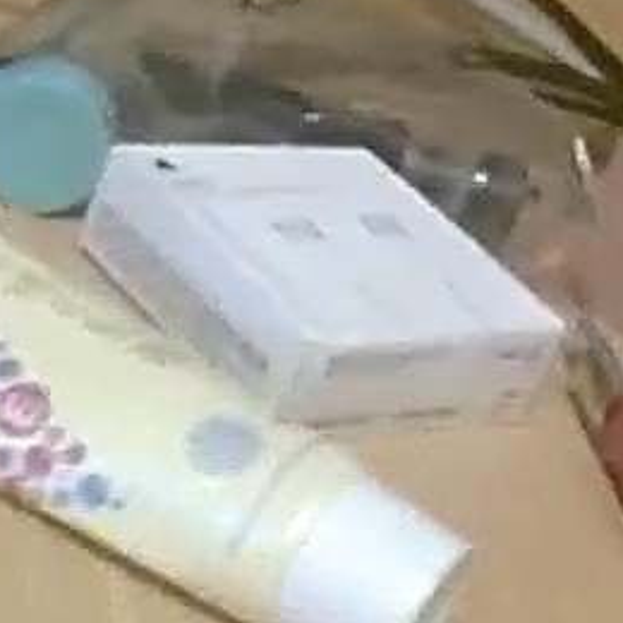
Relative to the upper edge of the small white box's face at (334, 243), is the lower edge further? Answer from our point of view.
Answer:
No.
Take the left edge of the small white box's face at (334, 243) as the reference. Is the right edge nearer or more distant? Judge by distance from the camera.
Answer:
More distant.
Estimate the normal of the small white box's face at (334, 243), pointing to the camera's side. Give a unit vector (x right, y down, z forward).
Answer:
(0.36, -0.80, -0.48)
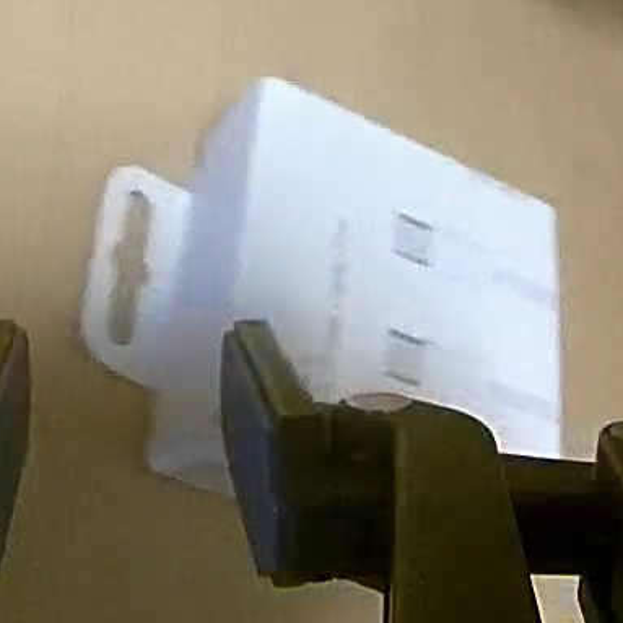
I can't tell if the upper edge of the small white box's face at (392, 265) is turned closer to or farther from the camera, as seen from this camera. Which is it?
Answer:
Farther.
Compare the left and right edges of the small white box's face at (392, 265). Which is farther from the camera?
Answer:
Right.
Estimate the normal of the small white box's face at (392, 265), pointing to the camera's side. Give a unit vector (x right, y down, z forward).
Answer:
(0.51, -0.39, -0.77)
